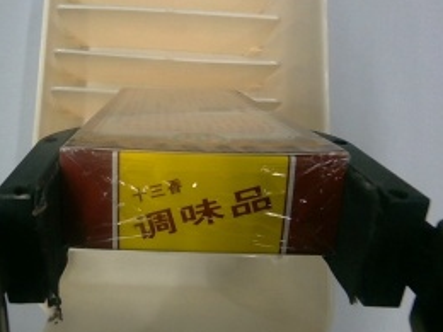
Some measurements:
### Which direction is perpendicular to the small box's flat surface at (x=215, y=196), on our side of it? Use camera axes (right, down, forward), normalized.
[0.16, 0.31, -0.94]

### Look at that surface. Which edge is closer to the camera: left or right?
the left edge

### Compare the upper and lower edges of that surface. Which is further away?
the lower edge

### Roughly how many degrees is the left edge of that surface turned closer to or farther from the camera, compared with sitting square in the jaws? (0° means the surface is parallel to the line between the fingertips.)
farther from the camera by 1 deg

